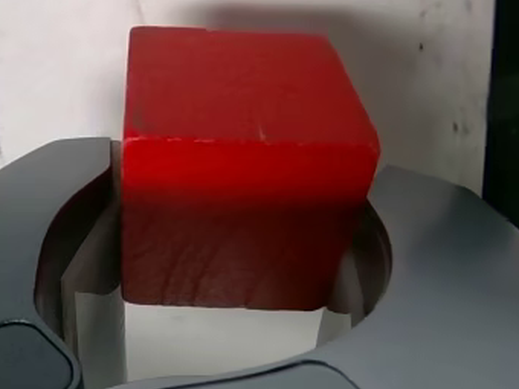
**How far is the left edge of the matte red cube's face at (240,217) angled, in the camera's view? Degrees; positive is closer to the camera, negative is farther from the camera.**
6

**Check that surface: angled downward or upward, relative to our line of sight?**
down

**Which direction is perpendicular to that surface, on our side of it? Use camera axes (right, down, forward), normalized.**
[0.11, 0.59, -0.80]

